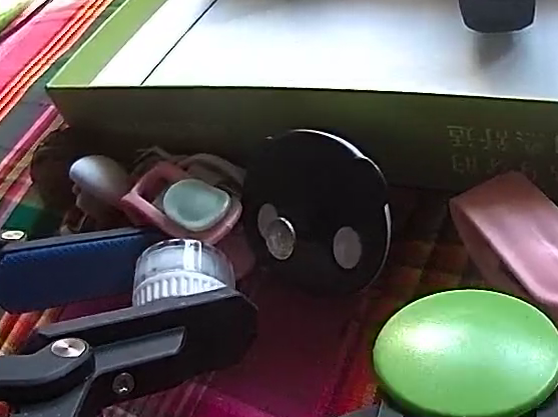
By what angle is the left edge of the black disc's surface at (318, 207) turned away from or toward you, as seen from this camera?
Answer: 37° away
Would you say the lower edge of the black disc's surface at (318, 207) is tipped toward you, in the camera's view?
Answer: no
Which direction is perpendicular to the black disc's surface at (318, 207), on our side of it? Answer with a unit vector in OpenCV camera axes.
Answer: x=-0.64, y=0.13, z=-0.75
